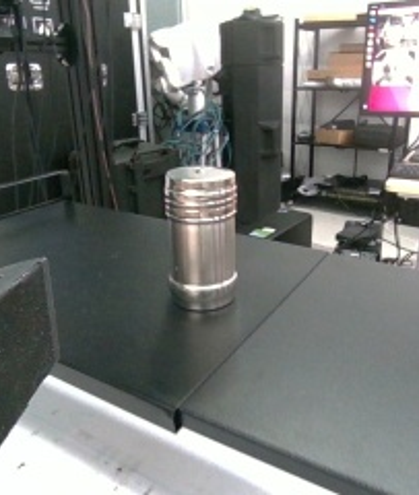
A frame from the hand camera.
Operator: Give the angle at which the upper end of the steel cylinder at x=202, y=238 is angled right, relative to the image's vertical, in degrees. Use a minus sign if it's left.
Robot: -2
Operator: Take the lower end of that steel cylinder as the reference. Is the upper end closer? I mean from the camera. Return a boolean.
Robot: True
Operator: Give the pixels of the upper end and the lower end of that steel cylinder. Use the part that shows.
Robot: x=199, y=167 and x=205, y=309
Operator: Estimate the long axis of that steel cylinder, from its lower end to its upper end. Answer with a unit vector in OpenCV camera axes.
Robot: [-0.03, -0.93, -0.36]
